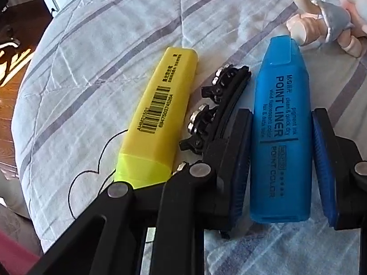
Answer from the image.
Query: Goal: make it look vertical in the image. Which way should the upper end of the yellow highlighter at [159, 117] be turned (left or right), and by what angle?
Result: Turn it 15° left.
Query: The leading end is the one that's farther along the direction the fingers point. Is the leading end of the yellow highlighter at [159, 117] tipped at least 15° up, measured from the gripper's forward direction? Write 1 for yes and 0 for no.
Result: 1
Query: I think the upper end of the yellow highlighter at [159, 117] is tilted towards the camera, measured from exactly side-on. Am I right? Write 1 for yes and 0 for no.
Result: 0
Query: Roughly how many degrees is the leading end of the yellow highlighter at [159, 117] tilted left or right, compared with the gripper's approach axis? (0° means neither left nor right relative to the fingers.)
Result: 1° left.
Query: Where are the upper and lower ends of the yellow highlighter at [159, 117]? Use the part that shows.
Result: [181, 45] and [141, 191]
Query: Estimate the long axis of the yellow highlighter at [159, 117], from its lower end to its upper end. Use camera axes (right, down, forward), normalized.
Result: x=0.19, y=-0.87, z=0.46
